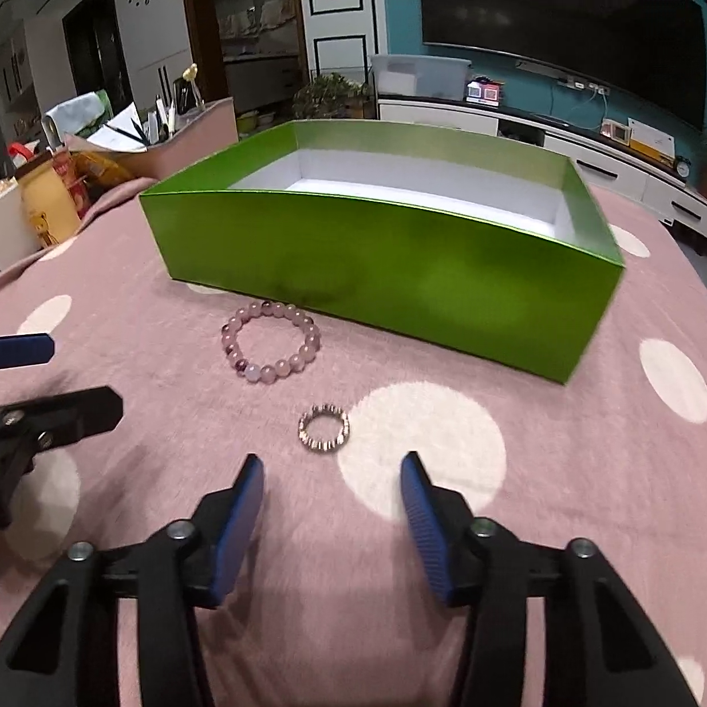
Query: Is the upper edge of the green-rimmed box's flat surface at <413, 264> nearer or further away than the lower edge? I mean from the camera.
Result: Nearer.
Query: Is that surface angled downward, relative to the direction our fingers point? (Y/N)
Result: Y
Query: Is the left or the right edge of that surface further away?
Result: Left.
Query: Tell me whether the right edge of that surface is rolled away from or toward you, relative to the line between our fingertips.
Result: Toward.
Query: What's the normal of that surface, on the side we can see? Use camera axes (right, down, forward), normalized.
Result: [-0.40, 0.69, -0.60]
